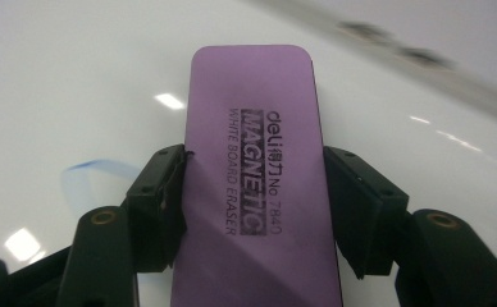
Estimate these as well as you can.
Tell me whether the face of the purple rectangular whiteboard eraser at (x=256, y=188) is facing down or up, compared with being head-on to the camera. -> up
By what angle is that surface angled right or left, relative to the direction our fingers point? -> 4 deg left
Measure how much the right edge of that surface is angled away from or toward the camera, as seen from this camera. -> 3 deg away
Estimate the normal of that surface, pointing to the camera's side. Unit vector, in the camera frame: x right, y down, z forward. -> [0.03, -0.34, -0.94]
